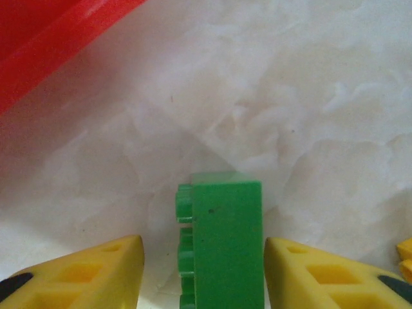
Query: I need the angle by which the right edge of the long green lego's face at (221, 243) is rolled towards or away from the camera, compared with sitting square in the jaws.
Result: Away by 3°
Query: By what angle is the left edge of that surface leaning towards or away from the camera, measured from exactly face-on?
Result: Towards by 8°
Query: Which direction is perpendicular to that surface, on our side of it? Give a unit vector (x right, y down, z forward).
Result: x=0.07, y=0.02, z=-1.00
